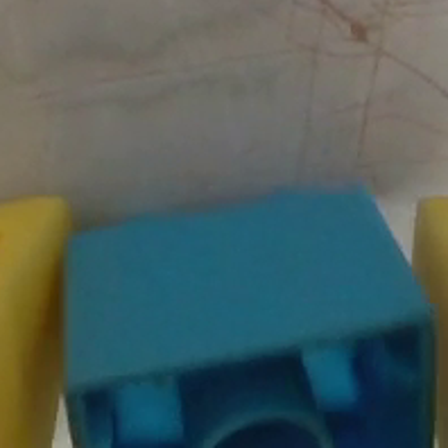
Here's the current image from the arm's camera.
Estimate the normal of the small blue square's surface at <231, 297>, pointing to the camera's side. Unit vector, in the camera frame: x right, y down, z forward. (-0.04, -0.83, -0.56)
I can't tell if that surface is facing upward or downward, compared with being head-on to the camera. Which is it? up
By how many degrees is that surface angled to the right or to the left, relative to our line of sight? 4 degrees left
